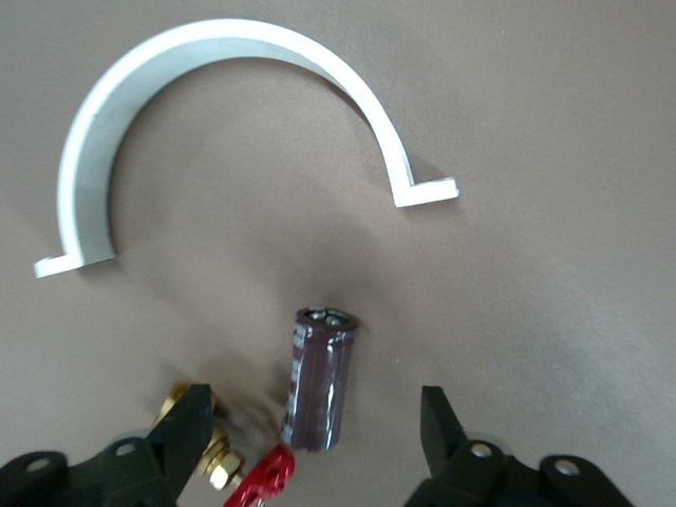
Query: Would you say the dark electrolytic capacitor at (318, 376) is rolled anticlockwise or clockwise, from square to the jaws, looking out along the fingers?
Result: clockwise
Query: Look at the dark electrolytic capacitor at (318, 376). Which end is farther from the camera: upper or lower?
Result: lower
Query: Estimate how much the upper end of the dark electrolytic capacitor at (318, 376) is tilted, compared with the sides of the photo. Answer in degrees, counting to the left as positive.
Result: -8
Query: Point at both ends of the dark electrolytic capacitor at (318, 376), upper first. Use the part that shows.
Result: (328, 308) and (307, 450)
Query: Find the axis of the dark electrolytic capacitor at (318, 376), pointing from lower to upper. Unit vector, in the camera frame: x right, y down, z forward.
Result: x=0.15, y=-0.98, z=-0.09
